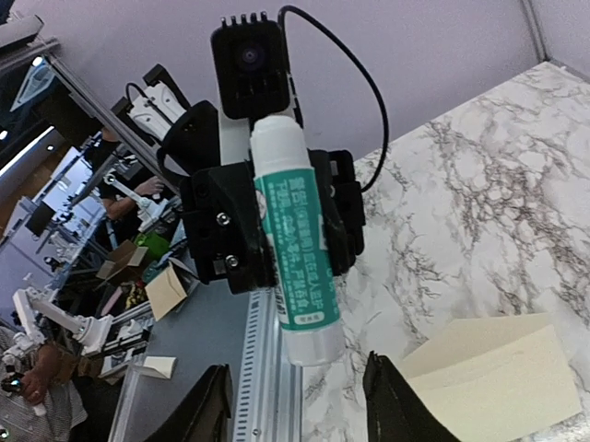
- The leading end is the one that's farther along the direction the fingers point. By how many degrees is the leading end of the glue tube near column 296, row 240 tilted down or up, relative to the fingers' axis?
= up by 62 degrees
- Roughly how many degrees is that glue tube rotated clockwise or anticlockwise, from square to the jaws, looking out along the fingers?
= anticlockwise by 11 degrees
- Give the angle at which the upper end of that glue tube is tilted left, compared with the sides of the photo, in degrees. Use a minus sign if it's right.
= 10
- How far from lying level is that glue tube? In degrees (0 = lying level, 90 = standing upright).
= 44 degrees
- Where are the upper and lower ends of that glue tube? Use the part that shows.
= column 273, row 115 and column 319, row 364
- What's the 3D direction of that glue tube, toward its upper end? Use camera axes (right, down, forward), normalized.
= [-0.18, -0.98, 0.03]
